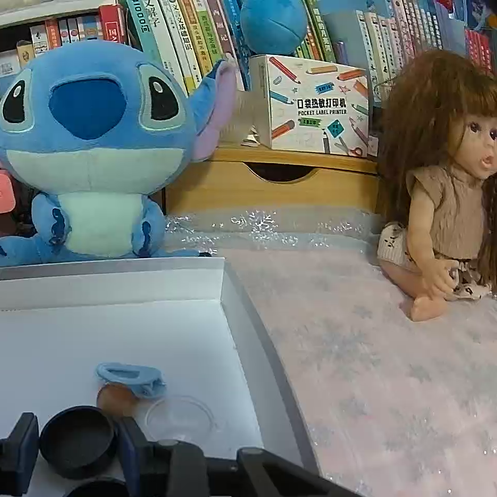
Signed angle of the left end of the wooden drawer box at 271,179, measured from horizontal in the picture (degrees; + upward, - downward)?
0
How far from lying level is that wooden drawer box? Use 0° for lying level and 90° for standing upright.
4°
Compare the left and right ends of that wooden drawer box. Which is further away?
Right
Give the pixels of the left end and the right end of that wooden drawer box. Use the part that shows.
163,184 and 379,183
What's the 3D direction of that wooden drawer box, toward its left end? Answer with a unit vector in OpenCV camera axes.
x=-0.96, y=0.07, z=-0.26
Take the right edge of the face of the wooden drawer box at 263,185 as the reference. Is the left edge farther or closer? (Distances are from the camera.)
Closer
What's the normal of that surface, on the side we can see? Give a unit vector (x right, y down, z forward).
x=0.27, y=0.19, z=-0.95
